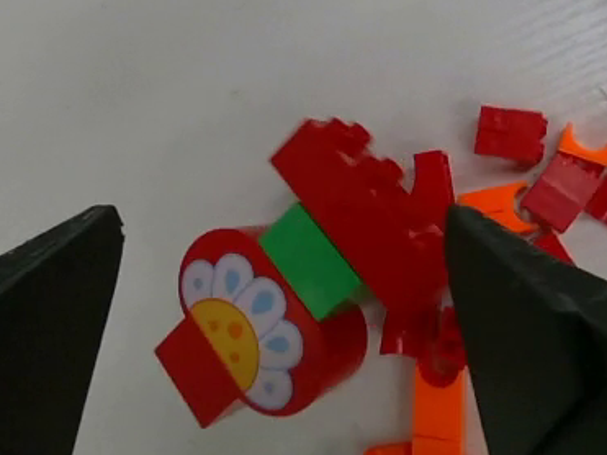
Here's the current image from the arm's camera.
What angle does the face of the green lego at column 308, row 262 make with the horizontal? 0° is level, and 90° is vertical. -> 7°.
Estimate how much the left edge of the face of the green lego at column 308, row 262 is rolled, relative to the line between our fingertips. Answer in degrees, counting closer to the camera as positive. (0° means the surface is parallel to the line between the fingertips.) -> -17
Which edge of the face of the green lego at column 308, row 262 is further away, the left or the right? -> The left edge.
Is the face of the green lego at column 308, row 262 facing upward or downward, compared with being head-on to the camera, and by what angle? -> 1° upward.
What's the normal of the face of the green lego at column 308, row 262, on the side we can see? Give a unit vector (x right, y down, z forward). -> x=-0.30, y=-0.07, z=-0.95
